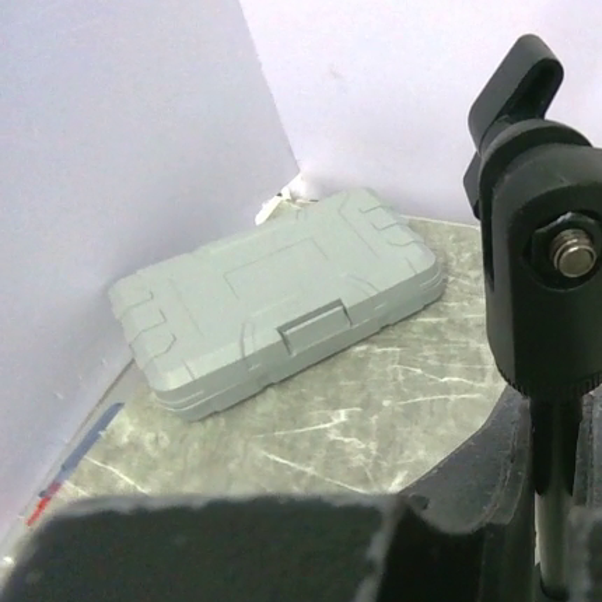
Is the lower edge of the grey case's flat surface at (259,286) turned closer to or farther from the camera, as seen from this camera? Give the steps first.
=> Normal (right, down, forward): [-0.24, -0.64, -0.73]
Result: closer
